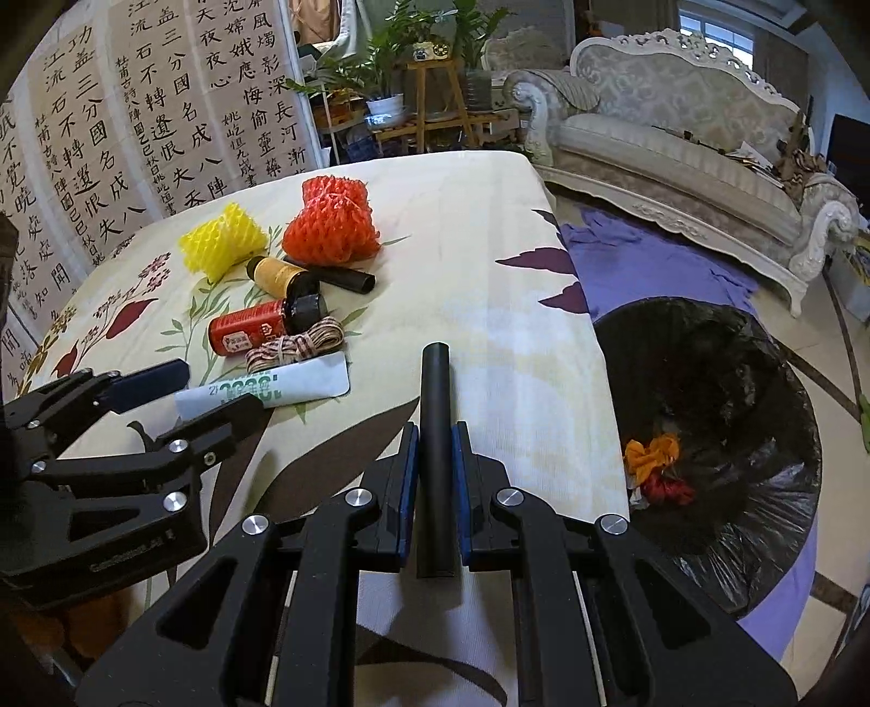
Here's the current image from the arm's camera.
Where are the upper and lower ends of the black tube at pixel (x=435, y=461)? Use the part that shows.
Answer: (x=436, y=342) and (x=434, y=578)
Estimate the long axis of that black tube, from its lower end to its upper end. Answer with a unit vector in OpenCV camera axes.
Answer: (0.01, -0.75, 0.66)
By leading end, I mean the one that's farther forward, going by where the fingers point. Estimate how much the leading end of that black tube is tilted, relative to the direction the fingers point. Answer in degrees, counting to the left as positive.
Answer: 0
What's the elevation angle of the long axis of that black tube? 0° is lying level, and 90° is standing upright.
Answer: 1°
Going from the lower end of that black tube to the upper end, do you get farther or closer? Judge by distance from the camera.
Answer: Farther
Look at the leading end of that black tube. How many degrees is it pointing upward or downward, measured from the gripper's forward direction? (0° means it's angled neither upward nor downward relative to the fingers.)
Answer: Upward by 34°
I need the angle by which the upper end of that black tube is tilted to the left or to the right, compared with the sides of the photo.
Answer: To the right by 1°
